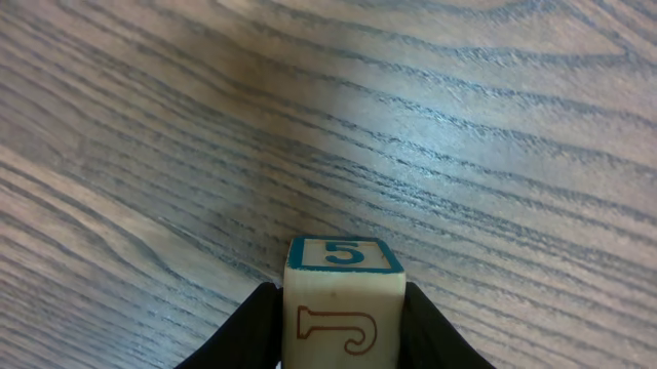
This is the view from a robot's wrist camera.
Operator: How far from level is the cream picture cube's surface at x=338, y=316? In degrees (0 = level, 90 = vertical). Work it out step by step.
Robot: Normal (right, down, forward): [0.07, 0.00, -1.00]
Up: [0.04, 0.12, -0.99]
Result: 7 deg
